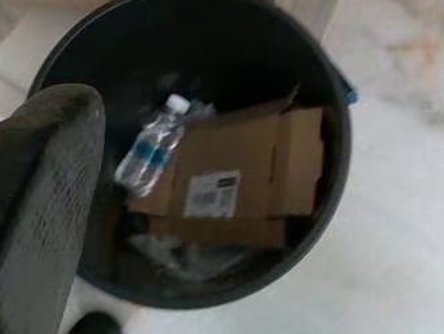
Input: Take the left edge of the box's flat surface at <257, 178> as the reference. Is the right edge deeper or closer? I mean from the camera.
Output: Closer
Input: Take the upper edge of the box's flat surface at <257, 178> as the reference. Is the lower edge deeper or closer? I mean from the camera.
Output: Closer
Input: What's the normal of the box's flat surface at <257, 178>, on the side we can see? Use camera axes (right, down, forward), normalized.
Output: [-0.82, -0.20, -0.54]
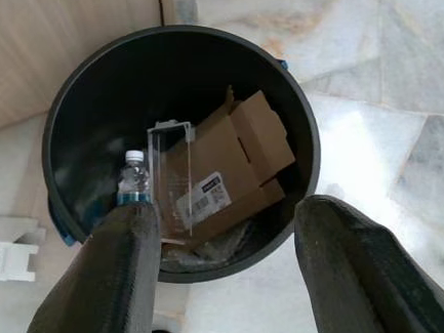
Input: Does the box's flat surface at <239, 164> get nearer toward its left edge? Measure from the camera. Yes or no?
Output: No
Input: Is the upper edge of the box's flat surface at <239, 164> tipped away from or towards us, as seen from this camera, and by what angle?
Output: 6° towards us
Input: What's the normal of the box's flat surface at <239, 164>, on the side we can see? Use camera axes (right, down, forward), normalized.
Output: [-0.66, 0.09, -0.75]
